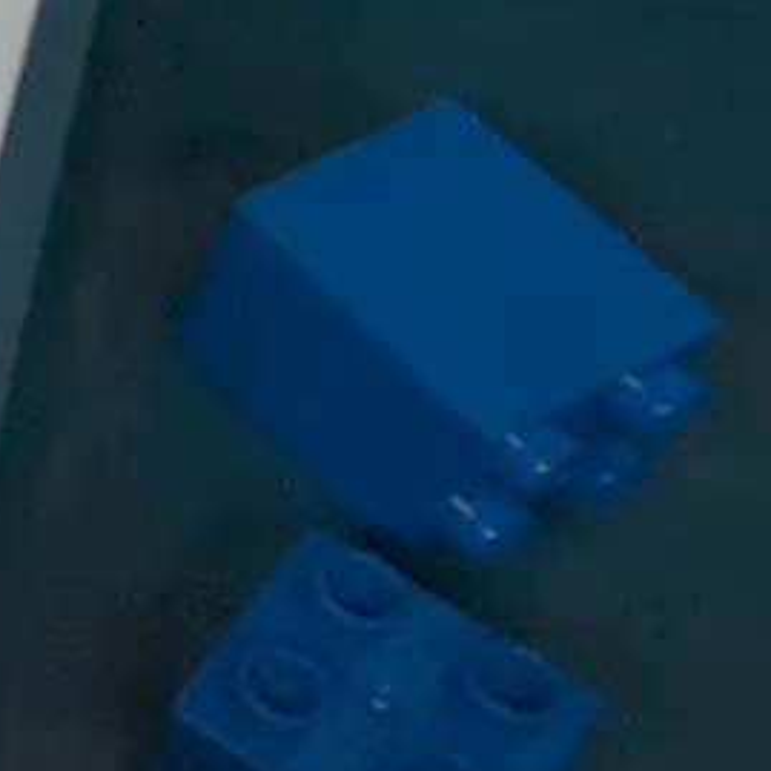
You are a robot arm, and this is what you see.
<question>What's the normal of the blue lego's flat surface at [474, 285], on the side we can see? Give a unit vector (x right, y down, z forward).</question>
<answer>x=0.29, y=-0.51, z=-0.81</answer>
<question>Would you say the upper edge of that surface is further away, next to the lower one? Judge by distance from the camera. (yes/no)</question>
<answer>Yes.</answer>
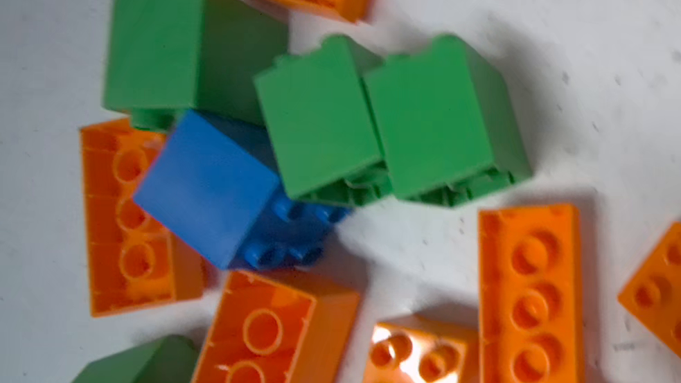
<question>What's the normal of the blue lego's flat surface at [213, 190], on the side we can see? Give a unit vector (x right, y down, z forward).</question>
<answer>x=-0.62, y=-0.11, z=-0.78</answer>
